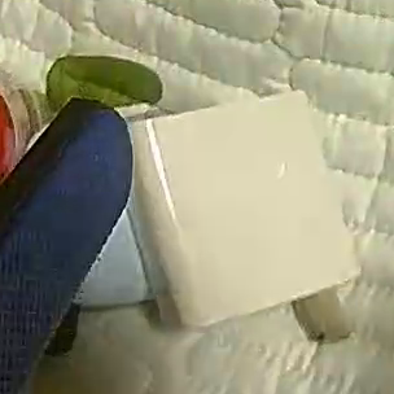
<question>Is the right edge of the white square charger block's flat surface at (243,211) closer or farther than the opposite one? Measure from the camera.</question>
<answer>farther</answer>
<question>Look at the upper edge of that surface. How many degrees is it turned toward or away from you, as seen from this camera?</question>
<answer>0 degrees</answer>
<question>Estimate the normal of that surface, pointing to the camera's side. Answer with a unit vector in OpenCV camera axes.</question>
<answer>[0.23, -0.01, -0.97]</answer>
